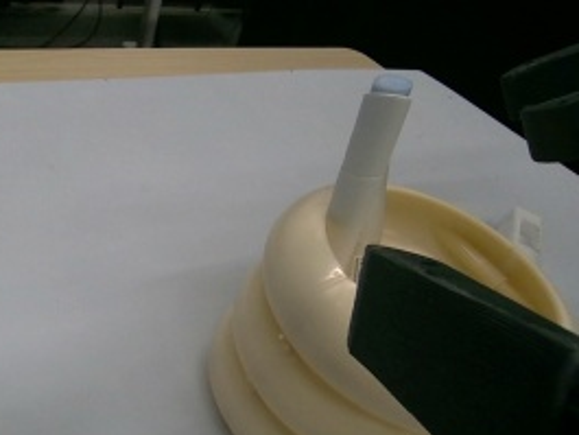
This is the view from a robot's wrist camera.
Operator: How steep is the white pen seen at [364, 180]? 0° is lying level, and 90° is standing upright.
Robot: 72 deg.
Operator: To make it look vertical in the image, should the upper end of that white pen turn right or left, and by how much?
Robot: Turn it 14 deg left.
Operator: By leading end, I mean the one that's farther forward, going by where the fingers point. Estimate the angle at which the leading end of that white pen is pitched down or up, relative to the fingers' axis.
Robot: 70 deg down.
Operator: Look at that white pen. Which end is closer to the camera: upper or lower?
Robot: The upper end.
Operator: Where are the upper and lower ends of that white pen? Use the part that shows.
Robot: [390, 74] and [340, 276]
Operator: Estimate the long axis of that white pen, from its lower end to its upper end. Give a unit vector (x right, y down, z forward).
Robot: (0.11, -0.83, -0.55)
